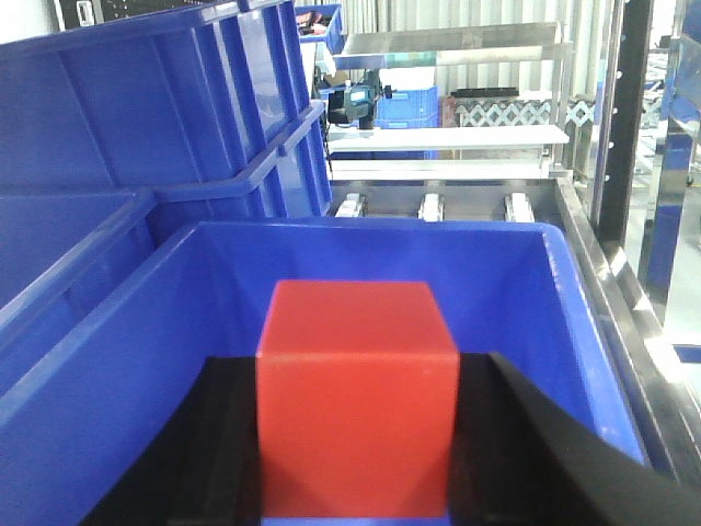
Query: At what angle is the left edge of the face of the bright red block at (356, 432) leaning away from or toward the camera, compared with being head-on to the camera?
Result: Toward by 8 deg.
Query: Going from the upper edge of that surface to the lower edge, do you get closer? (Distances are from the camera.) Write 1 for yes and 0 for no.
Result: 0
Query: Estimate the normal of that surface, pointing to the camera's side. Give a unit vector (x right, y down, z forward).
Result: (0.10, 0.35, -0.93)
